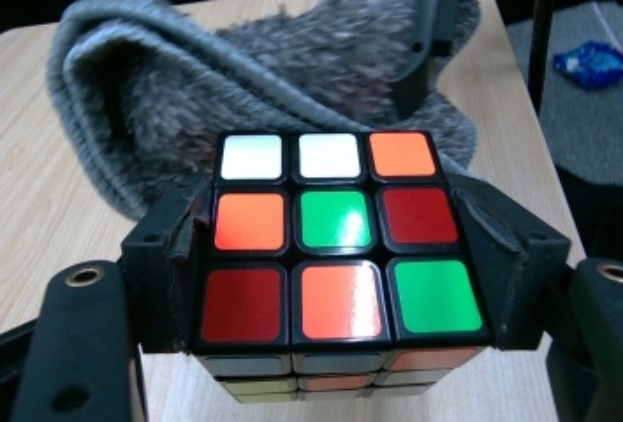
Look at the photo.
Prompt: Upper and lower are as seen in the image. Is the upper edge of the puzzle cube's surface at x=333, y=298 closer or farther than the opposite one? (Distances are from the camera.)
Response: Farther.

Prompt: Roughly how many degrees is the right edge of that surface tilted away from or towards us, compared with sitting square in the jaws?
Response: 1° towards.

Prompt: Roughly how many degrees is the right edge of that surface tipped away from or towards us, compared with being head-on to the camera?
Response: 3° away.

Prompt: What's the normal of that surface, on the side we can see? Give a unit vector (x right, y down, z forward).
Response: (-0.01, -0.57, -0.82)

